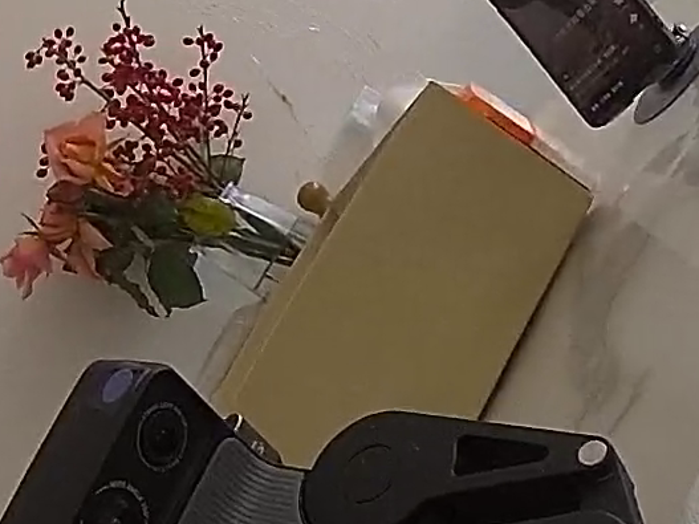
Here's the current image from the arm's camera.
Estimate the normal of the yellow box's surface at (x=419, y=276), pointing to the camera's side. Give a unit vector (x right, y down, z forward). [0.22, -0.21, -0.95]
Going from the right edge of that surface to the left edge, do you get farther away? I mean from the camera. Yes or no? no
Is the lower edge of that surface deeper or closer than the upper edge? closer
